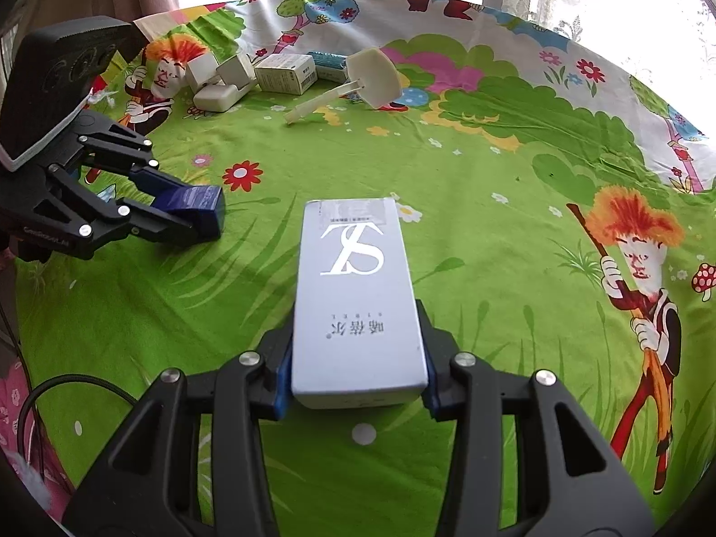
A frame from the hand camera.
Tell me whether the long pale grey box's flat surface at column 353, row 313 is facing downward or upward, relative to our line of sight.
upward
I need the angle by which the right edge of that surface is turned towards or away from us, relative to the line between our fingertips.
towards us by 2 deg
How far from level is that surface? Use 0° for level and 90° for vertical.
2 deg
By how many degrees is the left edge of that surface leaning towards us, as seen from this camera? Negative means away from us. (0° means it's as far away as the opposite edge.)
-2
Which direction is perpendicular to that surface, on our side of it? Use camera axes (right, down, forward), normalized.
[-0.03, -0.56, -0.83]
